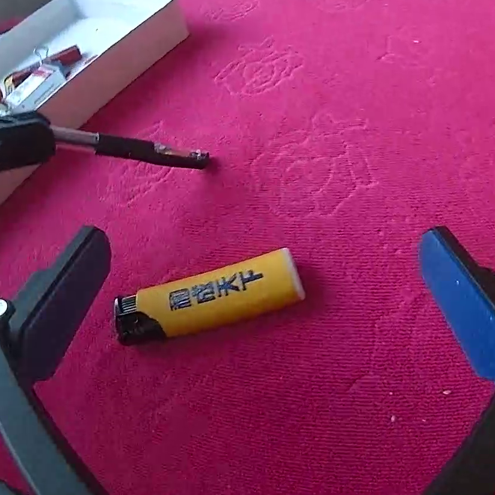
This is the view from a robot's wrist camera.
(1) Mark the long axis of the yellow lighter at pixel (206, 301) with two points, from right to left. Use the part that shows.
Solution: (297, 272) and (113, 322)
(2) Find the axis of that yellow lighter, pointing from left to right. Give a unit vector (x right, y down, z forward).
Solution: x=0.94, y=-0.32, z=-0.14
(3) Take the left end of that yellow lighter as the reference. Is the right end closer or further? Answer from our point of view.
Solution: Closer.
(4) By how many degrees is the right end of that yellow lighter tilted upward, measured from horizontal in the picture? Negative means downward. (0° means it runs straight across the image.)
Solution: 15
